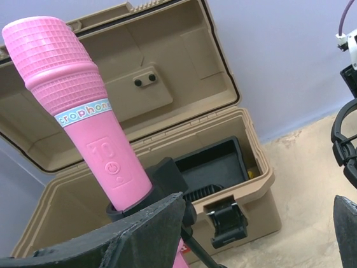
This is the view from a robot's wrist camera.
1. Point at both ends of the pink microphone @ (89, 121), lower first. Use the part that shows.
(138, 202) and (25, 18)
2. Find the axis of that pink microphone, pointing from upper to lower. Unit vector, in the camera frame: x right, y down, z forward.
(0.41, 0.90, 0.17)
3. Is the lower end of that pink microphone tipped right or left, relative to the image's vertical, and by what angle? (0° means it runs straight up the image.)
right by 32°
